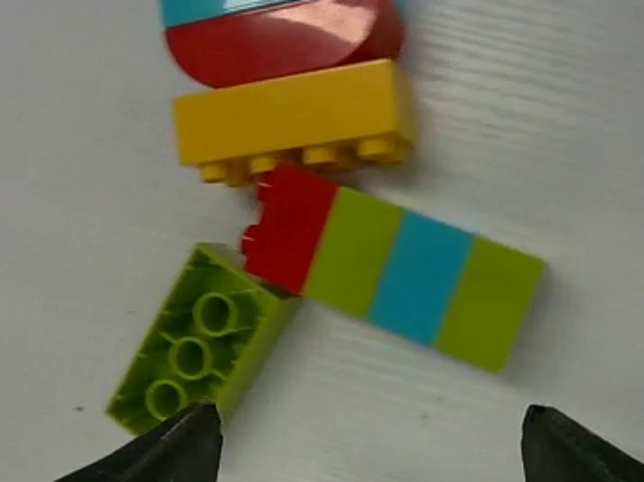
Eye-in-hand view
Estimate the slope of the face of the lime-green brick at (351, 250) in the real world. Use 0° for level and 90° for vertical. 1 degree
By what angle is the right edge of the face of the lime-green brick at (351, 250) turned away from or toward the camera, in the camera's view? toward the camera by 16 degrees
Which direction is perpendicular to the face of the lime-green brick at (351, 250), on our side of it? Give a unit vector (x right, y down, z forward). [-0.31, -0.02, -0.95]
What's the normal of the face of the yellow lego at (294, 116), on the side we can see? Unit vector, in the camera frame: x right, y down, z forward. [-0.30, 0.00, -0.95]
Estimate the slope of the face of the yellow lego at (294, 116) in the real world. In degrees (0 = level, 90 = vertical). 1 degree
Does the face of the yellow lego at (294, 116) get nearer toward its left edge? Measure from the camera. nope
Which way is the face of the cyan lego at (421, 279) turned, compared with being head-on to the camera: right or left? left
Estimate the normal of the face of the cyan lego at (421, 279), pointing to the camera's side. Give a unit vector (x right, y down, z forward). [-0.31, -0.01, -0.95]
